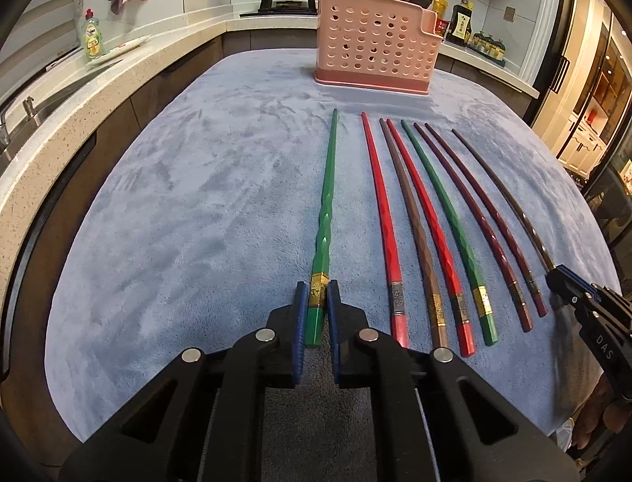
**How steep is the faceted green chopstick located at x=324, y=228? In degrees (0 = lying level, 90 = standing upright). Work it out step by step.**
Ends: lower x=312, y=348; upper x=335, y=109
Axis, upper to lower (right, down, forward): x=-0.10, y=0.83, z=-0.55
Up: x=0.05, y=-0.54, z=-0.84
Result: 0 degrees.

